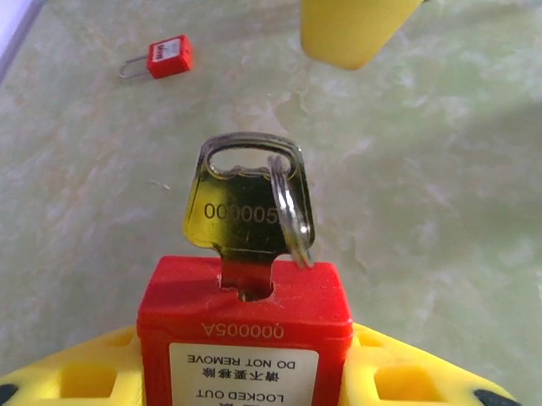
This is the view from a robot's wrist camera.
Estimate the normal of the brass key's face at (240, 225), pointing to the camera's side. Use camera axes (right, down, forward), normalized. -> x=0.01, y=0.04, z=-1.00
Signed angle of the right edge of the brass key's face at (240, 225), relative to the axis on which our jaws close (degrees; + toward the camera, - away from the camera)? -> 4
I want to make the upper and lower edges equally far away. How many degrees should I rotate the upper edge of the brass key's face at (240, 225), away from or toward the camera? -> turn it 6° away from the camera
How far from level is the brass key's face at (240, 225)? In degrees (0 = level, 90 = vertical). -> 32°
